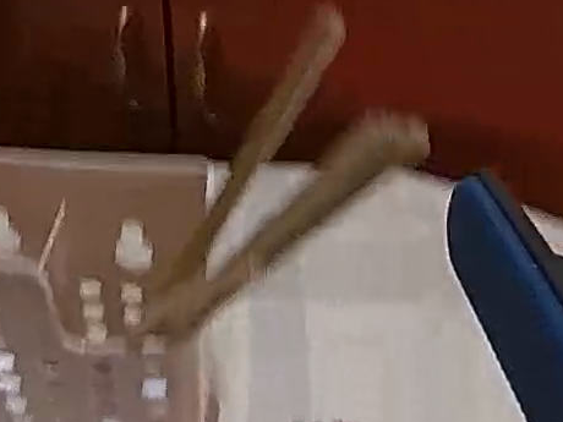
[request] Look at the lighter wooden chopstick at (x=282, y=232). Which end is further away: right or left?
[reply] left
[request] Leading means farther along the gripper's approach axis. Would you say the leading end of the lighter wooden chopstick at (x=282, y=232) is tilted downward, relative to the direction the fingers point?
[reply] yep
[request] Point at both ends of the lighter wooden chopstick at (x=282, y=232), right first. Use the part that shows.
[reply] (x=414, y=112) and (x=144, y=345)
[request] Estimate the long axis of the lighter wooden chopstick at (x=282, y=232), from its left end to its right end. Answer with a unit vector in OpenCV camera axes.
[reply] (0.48, -0.44, -0.76)
